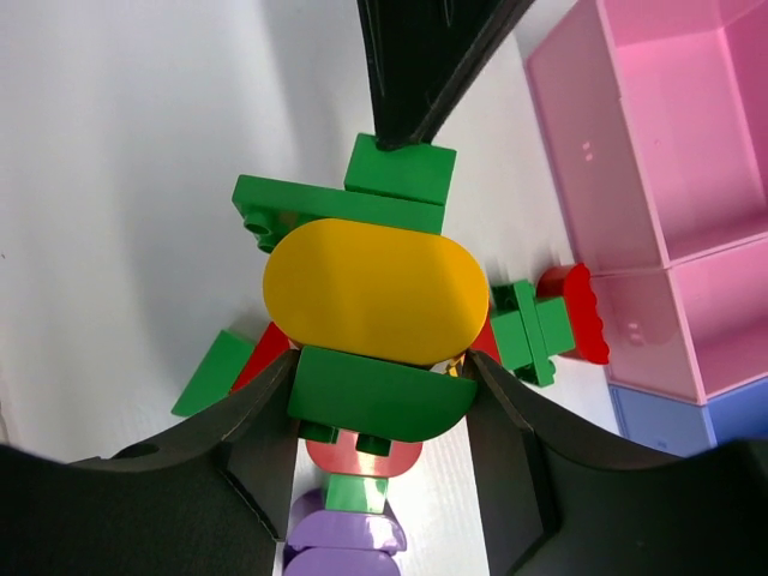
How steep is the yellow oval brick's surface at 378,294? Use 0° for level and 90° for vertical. 15 degrees
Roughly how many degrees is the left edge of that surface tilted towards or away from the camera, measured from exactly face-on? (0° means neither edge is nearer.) 0 degrees
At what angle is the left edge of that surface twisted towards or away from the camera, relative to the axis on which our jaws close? 1 degree towards the camera
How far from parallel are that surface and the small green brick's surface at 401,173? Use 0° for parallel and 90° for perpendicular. 2 degrees
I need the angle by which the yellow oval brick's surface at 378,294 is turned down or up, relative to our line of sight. 12 degrees up
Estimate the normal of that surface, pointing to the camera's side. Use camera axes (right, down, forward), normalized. (0.01, -0.22, -0.98)
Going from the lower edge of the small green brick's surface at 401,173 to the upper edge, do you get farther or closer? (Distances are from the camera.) Farther
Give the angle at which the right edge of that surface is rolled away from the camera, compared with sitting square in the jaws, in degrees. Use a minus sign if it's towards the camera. -1
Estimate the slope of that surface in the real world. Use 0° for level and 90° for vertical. 16 degrees
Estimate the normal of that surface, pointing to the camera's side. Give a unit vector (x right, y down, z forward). (-0.03, -0.21, -0.98)
